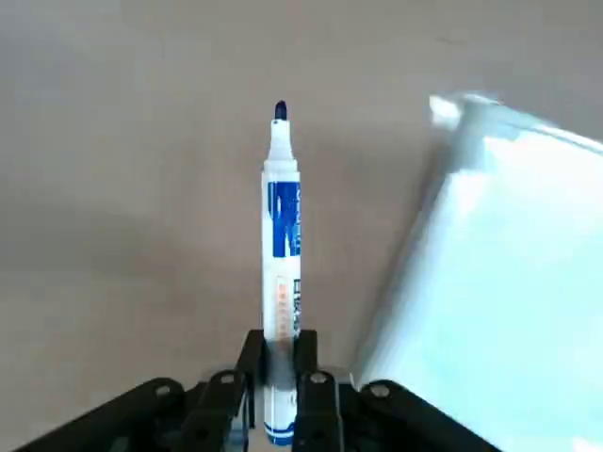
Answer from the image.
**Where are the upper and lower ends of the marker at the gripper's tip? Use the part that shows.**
279,101 and 281,445

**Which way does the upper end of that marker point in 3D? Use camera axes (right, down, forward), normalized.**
x=0.00, y=-1.00, z=-0.10

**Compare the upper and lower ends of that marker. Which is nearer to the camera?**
upper

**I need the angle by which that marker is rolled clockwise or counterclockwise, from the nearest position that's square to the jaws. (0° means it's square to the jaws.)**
0°

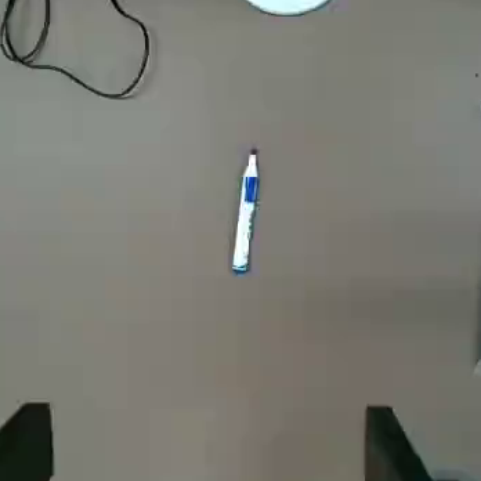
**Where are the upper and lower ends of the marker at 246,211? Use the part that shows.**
254,149 and 238,273

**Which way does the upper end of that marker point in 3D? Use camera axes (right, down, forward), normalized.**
x=0.12, y=-0.98, z=-0.13

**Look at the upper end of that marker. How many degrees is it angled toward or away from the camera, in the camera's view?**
toward by 4°

